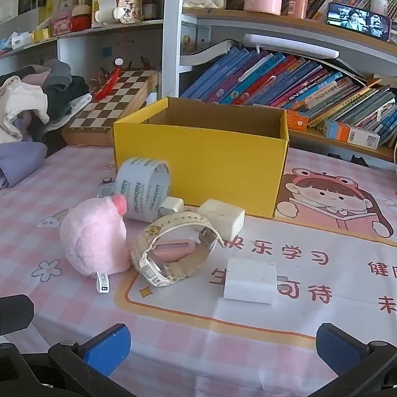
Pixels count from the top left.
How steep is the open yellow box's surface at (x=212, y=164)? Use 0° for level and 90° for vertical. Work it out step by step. Normal (right, down, forward): (-0.24, 0.48, -0.84)
Up: (0.03, -0.86, -0.50)
Result: 90 deg
